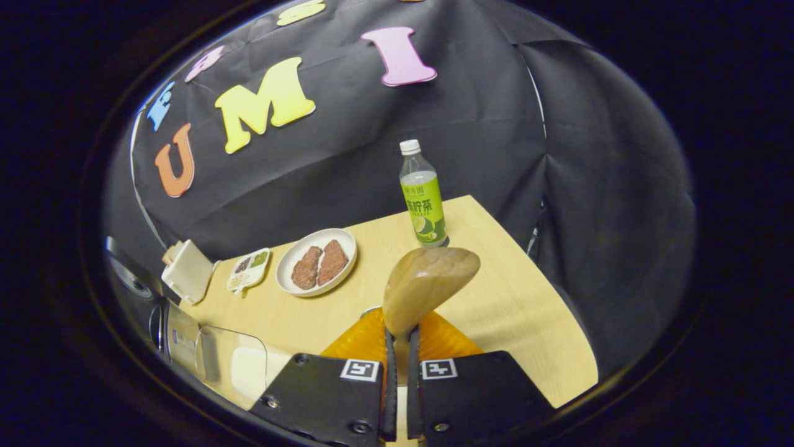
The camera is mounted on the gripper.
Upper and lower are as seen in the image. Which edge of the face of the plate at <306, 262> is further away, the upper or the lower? The upper edge
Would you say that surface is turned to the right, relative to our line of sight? No
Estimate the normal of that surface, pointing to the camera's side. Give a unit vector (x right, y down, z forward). x=-0.27, y=-0.77, z=-0.58
